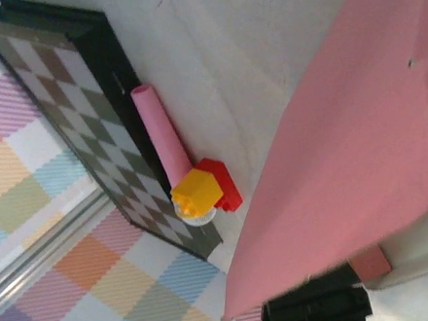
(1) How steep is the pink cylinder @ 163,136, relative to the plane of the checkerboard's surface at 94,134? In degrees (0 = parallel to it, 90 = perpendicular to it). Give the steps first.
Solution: Ends: upper 140,86; lower 184,182
Axis, lower to upper (right, down, forward): (-0.31, -0.83, -0.47)
Other normal: (-0.61, 0.64, -0.46)
Result: 8°.
